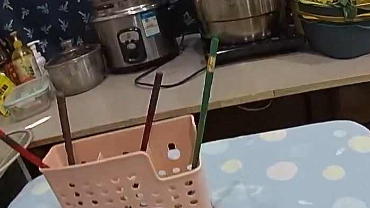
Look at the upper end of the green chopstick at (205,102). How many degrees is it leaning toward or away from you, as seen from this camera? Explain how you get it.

Ends: upper (215,36); lower (194,169)
Axis, lower to upper (right, down, forward): x=0.15, y=-0.98, z=-0.12
Result: Toward by 7 deg.

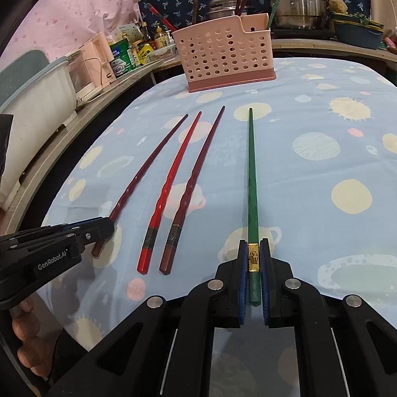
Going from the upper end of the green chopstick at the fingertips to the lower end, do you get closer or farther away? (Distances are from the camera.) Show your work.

Ends: lower (255,306); upper (250,108)
Axis, upper to lower (right, down, forward): x=-0.16, y=0.75, z=-0.64
Result: Closer.

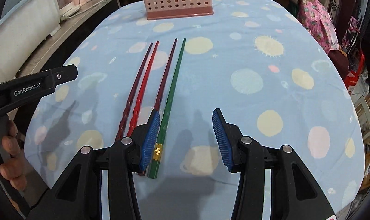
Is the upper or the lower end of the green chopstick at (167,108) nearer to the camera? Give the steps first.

Ends: upper (185,38); lower (152,178)
Axis, lower to upper (right, down, forward): x=0.14, y=-0.87, z=0.48
Result: Lower.

